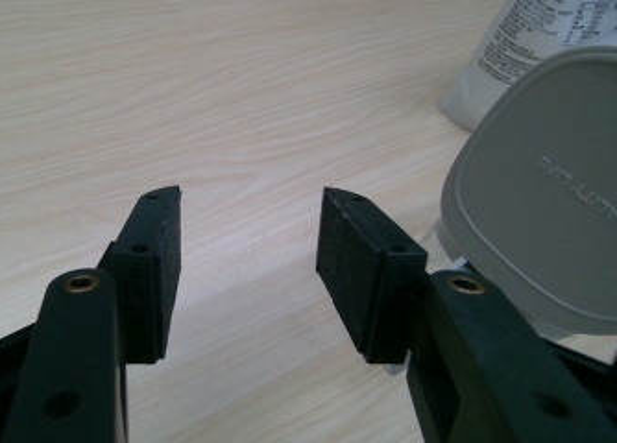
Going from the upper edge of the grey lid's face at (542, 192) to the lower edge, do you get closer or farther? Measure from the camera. Farther.
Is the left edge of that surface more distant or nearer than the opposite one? More distant.
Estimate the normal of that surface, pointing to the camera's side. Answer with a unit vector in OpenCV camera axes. [-0.79, 0.35, -0.51]
